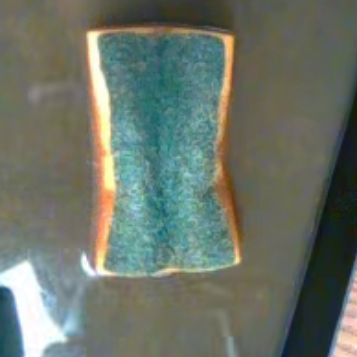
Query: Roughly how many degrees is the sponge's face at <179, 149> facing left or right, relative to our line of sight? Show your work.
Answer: Normal (right, down, forward): [0.30, 0.20, -0.93]
Result: 18 degrees right
